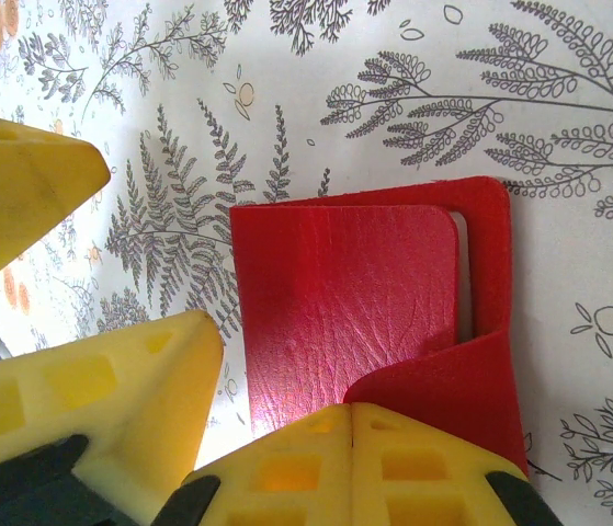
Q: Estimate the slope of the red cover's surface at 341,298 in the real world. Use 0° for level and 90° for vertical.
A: 4 deg
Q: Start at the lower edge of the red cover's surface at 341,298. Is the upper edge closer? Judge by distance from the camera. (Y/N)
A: Y
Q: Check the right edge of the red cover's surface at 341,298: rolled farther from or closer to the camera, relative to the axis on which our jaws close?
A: closer
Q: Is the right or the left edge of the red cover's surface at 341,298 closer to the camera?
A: right
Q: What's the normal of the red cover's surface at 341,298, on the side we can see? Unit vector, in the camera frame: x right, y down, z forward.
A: x=-0.68, y=0.17, z=-0.71
